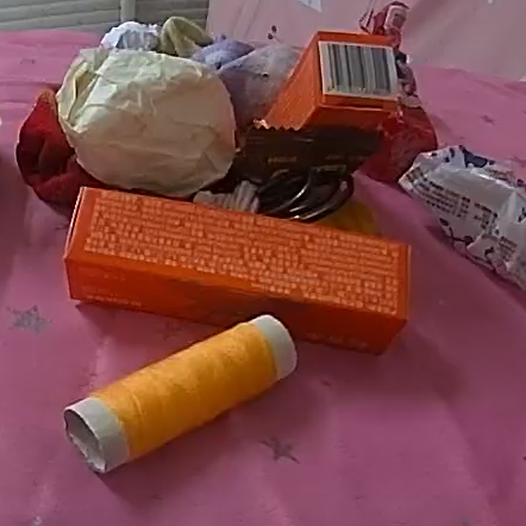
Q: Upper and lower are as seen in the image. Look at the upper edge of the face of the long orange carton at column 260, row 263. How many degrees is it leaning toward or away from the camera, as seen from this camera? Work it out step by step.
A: Normal (right, down, forward): x=0.17, y=-0.52, z=-0.84
Result: 31° away
